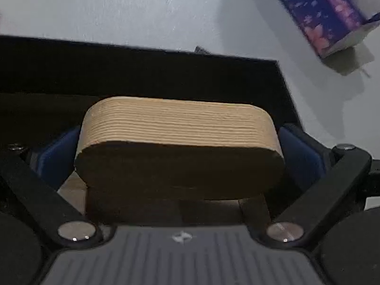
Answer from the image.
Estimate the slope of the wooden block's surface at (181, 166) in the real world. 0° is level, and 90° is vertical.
76 deg
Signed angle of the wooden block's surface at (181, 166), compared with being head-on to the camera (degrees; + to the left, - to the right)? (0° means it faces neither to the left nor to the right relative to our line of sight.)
-6
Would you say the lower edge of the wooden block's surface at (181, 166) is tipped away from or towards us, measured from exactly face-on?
Away from us
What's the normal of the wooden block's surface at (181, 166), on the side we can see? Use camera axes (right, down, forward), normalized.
[0.08, 0.79, -0.61]
